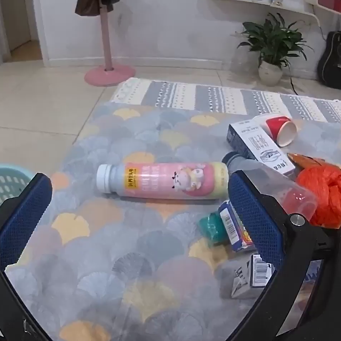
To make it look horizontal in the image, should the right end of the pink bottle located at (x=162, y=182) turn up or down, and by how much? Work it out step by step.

Ends: right (x=228, y=180); left (x=96, y=179)
Result: 0°

